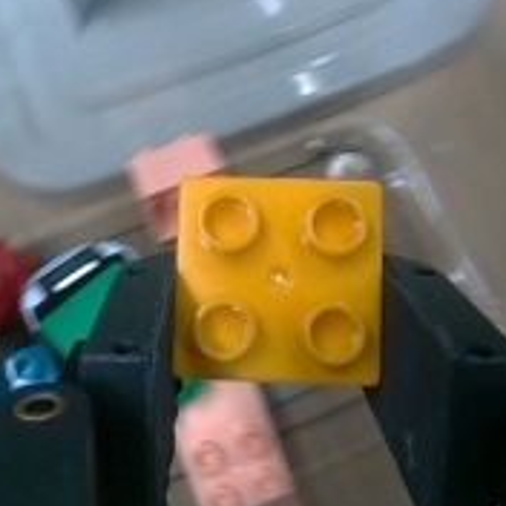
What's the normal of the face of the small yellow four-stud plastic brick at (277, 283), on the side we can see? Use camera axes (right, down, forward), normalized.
(0.02, -0.07, -1.00)

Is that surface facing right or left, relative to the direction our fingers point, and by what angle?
3 degrees left

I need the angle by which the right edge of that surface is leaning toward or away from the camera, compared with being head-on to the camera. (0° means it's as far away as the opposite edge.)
4 degrees away

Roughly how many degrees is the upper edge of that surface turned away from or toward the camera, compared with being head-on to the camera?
1 degree away

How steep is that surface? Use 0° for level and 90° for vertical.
14 degrees

